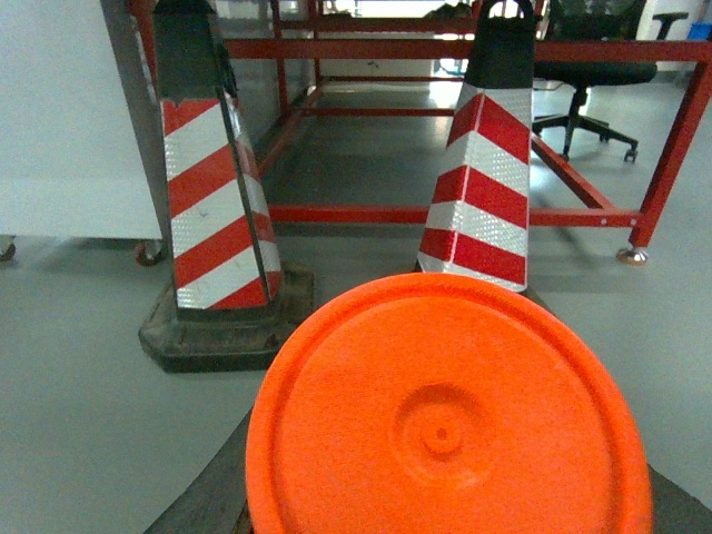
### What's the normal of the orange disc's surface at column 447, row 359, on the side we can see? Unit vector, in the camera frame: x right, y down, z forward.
x=-0.06, y=-0.17, z=-0.98

